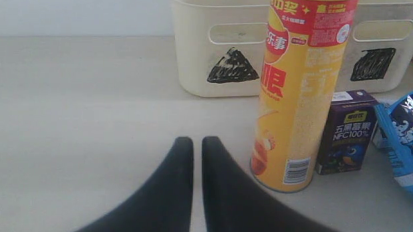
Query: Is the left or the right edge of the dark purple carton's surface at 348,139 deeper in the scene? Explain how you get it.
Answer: Normal (right, down, forward): x=0.20, y=0.62, z=-0.76
Result: right
